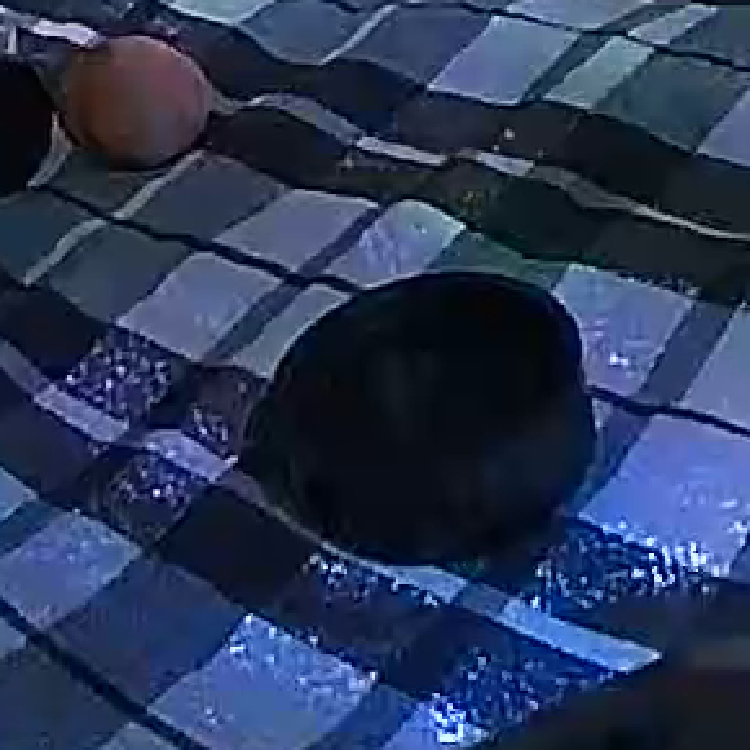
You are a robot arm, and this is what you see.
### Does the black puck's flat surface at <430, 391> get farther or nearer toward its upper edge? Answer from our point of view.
Farther

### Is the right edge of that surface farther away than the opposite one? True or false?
False

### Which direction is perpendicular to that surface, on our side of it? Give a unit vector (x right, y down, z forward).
x=-0.33, y=-0.72, z=-0.61

